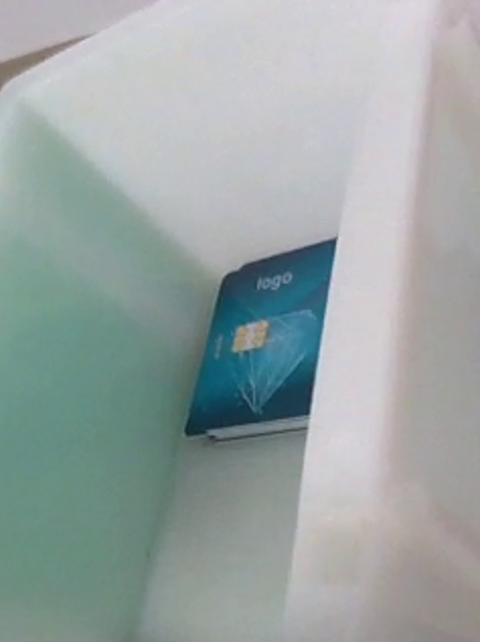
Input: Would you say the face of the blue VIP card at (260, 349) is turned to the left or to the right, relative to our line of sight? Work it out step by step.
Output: Normal (right, down, forward): (-0.60, -0.47, -0.65)
Result: Left
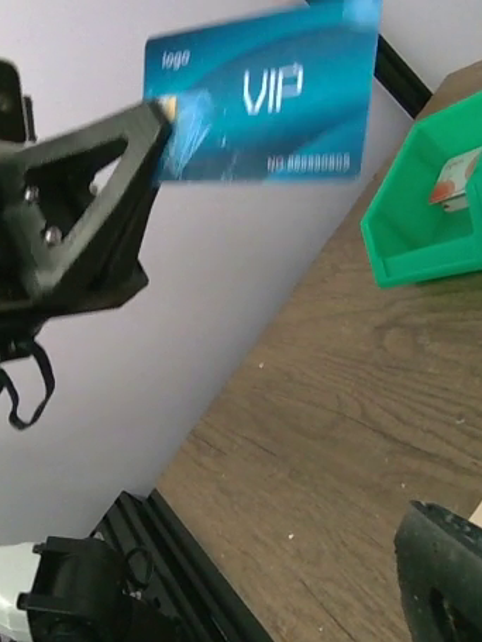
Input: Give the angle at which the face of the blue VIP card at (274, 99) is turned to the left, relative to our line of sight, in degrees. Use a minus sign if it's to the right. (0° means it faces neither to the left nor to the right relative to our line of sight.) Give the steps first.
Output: Normal (right, down, forward): (-0.45, 0.15, -0.88)
Result: 24
